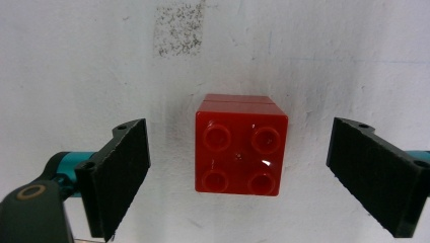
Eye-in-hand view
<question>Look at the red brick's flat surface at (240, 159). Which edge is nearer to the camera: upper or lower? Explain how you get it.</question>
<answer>Normal (right, down, forward): x=-0.04, y=0.21, z=-0.98
Result: Upper.</answer>
